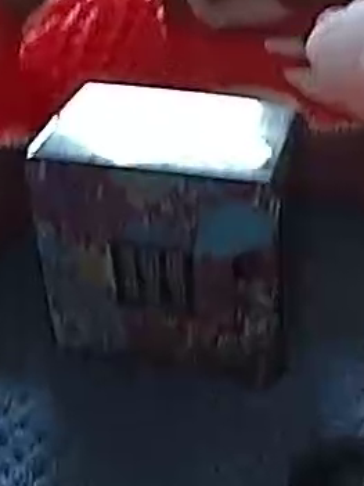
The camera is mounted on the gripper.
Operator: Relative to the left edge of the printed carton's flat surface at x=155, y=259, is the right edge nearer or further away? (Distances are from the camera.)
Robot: nearer
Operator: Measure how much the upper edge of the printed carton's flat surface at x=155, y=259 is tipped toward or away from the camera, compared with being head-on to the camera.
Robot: 35 degrees toward
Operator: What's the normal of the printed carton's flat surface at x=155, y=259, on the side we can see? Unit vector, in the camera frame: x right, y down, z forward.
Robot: x=-0.28, y=0.53, z=-0.80
